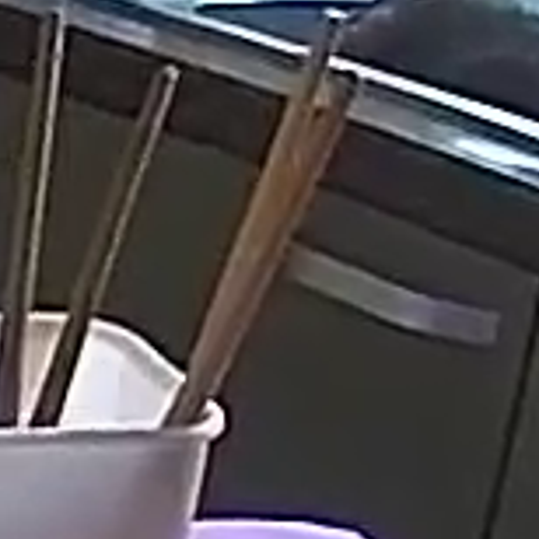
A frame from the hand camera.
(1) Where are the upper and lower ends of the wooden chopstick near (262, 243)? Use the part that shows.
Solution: (339, 61) and (182, 424)
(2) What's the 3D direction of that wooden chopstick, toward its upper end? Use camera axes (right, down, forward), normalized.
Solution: [0.41, -0.89, -0.22]
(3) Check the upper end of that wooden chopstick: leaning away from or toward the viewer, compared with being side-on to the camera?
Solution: toward
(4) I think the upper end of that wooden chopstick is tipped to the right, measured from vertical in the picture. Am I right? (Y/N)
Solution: Y
